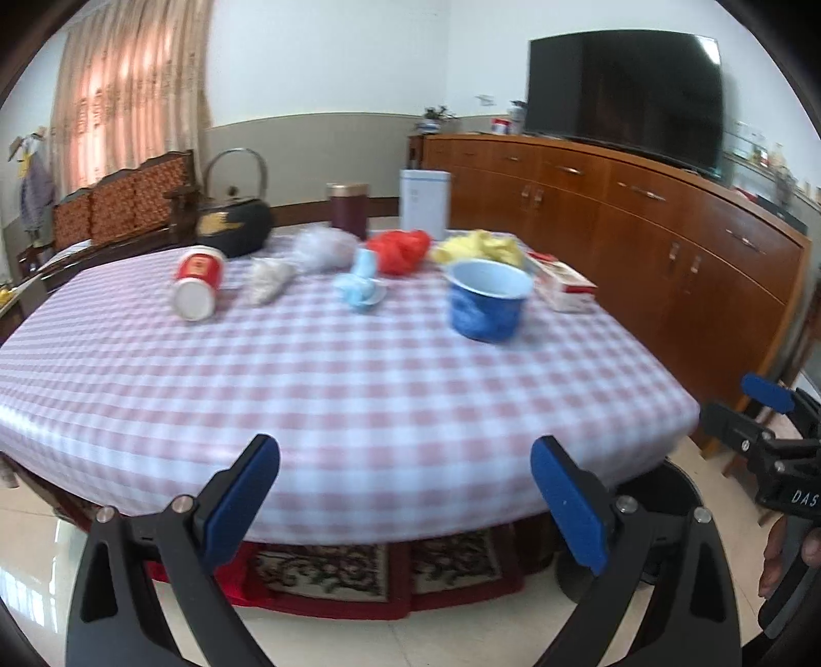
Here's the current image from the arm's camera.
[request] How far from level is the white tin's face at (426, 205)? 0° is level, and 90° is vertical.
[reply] 89 degrees
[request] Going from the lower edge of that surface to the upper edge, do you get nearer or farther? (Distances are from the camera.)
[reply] Nearer
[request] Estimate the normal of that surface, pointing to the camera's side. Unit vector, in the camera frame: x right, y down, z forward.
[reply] x=-0.01, y=0.52, z=-0.85
